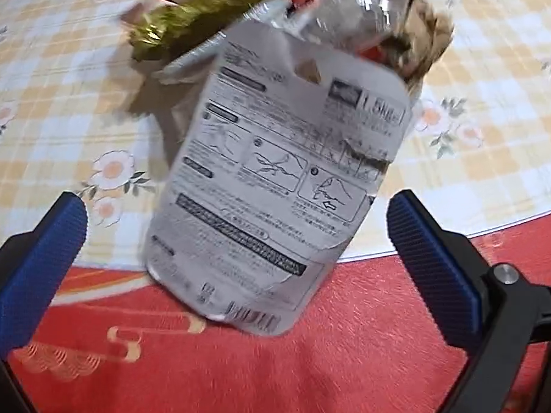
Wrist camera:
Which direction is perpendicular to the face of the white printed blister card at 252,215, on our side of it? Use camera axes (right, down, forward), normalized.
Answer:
(-0.30, 0.15, -0.94)
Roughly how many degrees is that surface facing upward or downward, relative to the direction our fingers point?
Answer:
23 degrees upward
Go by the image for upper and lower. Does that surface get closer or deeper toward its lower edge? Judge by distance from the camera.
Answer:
Deeper
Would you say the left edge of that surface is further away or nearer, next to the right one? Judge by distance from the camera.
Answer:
Further away
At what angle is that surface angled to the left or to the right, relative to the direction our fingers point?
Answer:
25 degrees to the left
